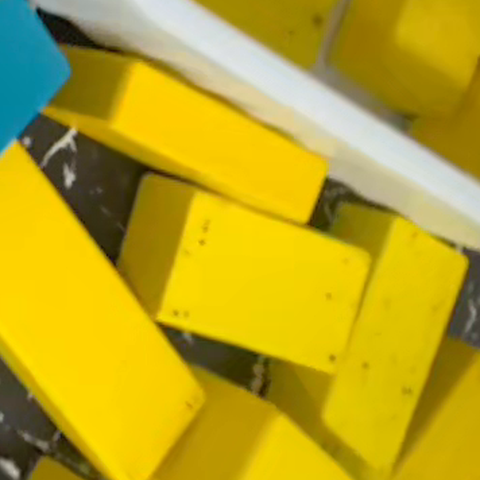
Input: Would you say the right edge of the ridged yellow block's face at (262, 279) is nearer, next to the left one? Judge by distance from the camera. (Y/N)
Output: N
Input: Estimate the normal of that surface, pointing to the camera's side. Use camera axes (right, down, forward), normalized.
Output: x=0.74, y=0.27, z=-0.62
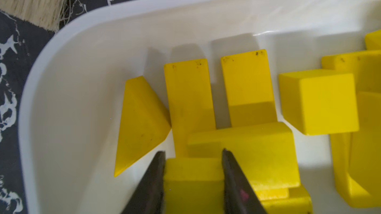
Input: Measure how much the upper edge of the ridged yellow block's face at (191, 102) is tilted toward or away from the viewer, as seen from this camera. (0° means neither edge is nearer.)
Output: Toward by 12°.
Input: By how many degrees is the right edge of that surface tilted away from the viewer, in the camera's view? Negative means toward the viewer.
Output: -3
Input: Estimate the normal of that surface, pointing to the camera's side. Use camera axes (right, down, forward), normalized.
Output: x=-0.05, y=0.23, z=-0.97
